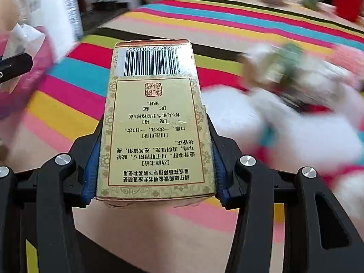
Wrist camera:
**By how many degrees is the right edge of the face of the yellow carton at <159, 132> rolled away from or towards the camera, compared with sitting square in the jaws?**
Towards the camera by 4°.

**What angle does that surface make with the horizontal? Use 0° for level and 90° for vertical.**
15°.

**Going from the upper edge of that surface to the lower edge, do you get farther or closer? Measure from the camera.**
Closer.

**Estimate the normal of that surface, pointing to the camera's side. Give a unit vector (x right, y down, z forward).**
x=0.05, y=-0.40, z=-0.91

